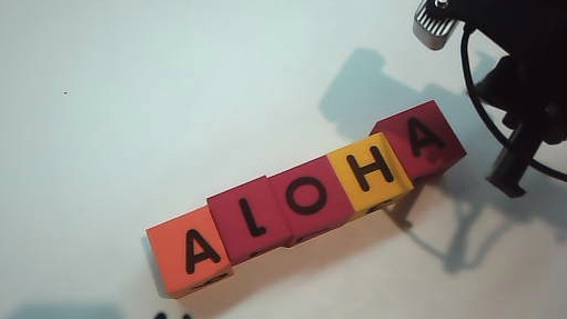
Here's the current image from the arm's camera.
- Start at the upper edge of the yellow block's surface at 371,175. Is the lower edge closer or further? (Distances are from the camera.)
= Closer
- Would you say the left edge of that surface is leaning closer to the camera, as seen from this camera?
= Yes
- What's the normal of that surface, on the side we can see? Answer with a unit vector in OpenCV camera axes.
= (0.07, -0.31, -0.95)
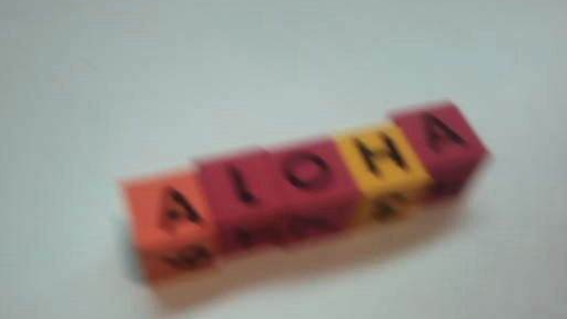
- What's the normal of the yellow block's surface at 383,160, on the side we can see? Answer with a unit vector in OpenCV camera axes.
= (0.12, -0.61, -0.78)
